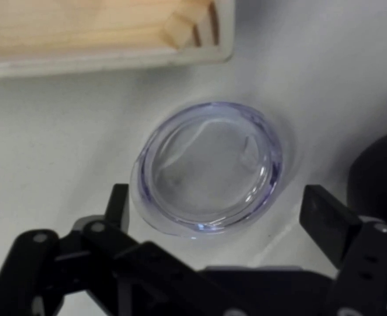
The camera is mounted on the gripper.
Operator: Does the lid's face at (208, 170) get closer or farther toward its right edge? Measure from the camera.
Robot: Farther.
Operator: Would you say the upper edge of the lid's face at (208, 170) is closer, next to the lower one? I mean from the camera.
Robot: Yes.
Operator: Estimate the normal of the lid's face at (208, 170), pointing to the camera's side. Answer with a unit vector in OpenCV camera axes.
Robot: (0.20, 0.41, -0.89)
